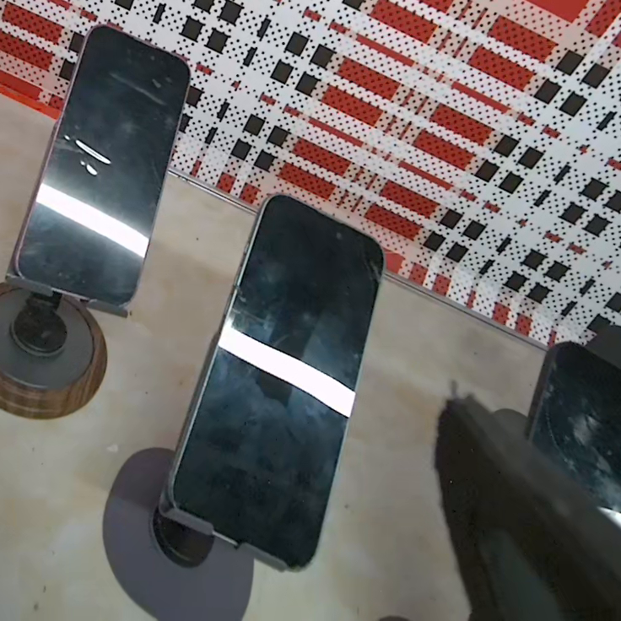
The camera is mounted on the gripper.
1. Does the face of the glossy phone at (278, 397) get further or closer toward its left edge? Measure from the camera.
closer
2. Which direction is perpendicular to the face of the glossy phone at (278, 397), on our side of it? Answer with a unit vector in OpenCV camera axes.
(0.39, -0.06, -0.92)
